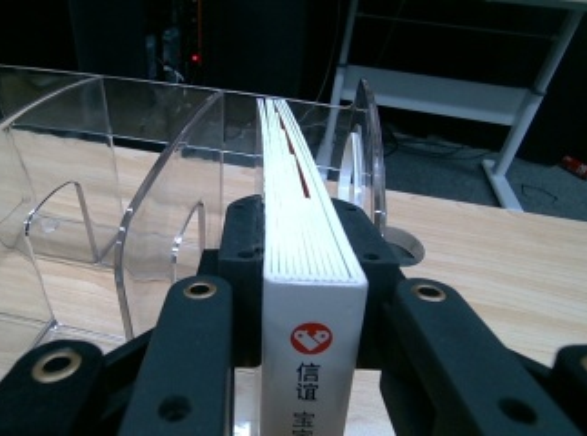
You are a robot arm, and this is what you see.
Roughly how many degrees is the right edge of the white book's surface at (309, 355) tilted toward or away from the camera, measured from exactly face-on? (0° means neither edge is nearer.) away by 9°
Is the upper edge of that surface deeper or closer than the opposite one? closer
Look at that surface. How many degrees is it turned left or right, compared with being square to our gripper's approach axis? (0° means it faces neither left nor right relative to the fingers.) right by 1°
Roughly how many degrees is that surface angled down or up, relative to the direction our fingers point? down by 4°
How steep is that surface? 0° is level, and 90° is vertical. 74°
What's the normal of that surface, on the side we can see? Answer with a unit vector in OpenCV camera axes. [0.10, 0.37, -0.92]
